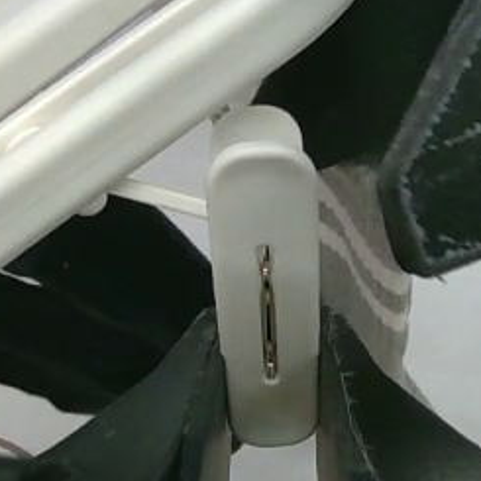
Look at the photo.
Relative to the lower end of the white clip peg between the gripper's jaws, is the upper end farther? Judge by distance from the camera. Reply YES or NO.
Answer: NO
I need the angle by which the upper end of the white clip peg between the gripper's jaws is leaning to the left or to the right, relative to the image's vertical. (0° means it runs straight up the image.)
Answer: 3 degrees left
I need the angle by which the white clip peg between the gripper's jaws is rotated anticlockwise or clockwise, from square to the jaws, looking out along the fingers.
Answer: 2 degrees anticlockwise
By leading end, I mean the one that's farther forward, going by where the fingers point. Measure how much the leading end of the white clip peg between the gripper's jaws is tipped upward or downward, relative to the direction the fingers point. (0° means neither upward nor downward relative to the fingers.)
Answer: 65 degrees up
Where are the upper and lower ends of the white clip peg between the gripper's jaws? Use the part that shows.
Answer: 256,106 and 276,445
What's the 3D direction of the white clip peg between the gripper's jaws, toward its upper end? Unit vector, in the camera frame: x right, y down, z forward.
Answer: [-0.07, -0.90, -0.43]
